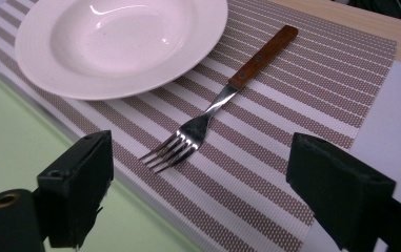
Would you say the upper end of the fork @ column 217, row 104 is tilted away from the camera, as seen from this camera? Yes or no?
Yes.
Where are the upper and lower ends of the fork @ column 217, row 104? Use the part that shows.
column 292, row 25 and column 153, row 173
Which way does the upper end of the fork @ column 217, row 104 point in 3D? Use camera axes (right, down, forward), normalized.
[0.65, -0.70, 0.28]
